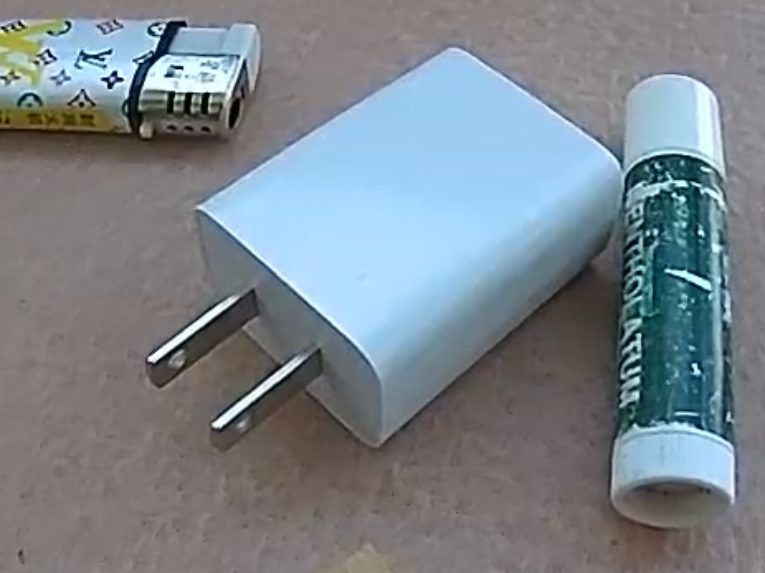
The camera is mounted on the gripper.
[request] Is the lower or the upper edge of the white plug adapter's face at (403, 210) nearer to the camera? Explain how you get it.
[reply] Normal (right, down, forward): x=0.05, y=-0.57, z=-0.82
Result: lower
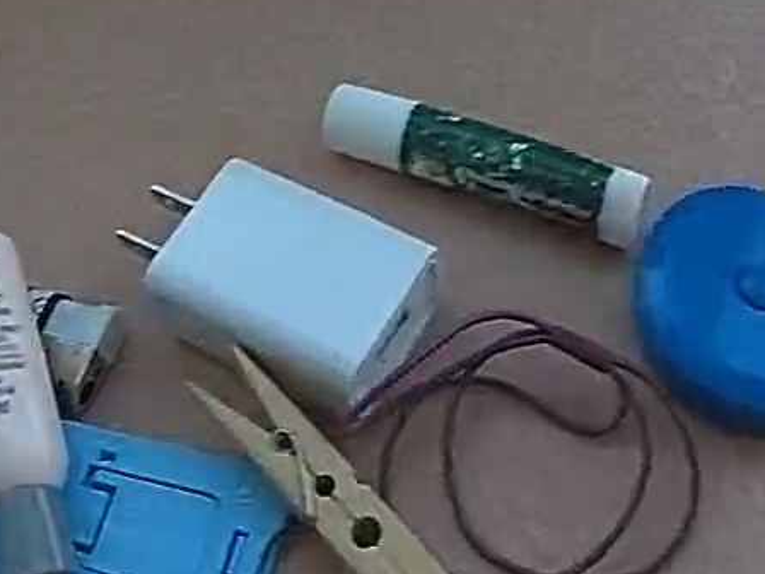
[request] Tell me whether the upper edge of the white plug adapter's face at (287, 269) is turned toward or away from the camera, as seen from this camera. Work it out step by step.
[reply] Normal (right, down, forward): x=-0.05, y=-0.52, z=-0.85
Result: away
